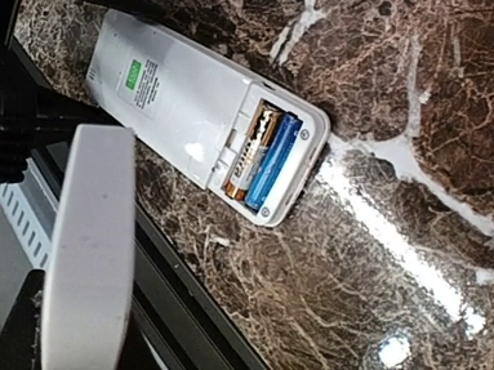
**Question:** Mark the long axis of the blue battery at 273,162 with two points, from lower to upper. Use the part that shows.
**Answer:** 250,207 and 295,116

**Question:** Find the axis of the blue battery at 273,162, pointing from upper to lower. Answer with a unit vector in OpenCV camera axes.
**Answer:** x=-0.42, y=0.84, z=0.33

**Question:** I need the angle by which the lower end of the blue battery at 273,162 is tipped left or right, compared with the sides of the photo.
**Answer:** Left by 26 degrees.

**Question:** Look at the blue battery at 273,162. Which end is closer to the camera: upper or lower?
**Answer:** Upper.

